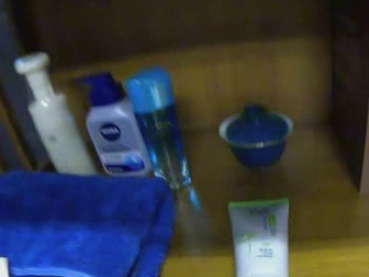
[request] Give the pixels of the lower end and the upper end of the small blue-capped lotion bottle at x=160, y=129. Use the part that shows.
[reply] x=178, y=189 and x=145, y=69
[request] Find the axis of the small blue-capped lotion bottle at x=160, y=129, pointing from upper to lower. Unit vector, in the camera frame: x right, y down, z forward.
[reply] [0.18, 0.85, 0.50]
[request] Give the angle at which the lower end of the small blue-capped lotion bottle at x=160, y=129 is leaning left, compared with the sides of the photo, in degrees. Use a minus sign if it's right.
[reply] -15
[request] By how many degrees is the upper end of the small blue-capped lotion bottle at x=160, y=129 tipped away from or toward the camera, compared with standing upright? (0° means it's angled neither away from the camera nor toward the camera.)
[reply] 0 deg
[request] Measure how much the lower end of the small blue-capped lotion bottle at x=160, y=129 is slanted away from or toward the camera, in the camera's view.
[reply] away by 29 deg
